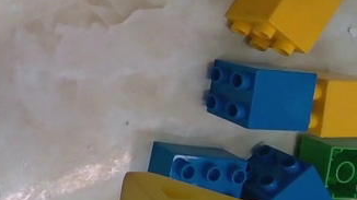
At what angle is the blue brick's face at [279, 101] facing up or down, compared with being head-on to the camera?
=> 15° down
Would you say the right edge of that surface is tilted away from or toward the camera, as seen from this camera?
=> away
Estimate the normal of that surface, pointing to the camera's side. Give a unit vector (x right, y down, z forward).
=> (0.53, 0.20, -0.82)
